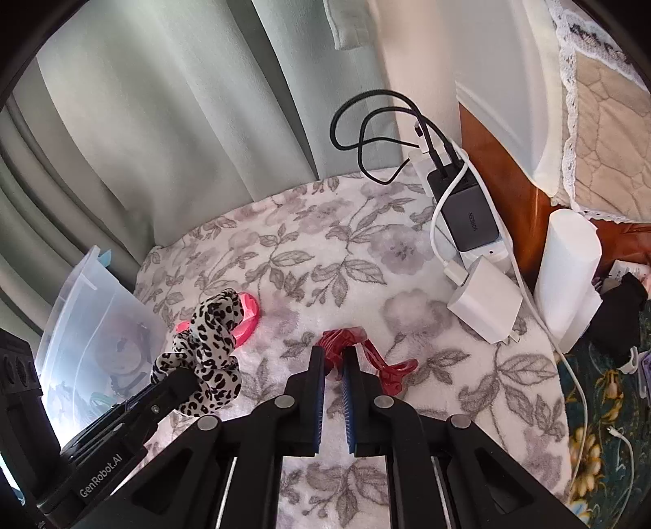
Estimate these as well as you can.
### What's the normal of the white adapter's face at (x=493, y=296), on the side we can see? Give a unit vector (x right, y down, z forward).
[-0.01, -0.45, -0.89]

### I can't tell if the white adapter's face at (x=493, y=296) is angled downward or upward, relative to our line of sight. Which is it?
up

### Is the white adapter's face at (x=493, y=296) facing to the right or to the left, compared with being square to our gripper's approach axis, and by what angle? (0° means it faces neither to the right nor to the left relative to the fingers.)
0 degrees

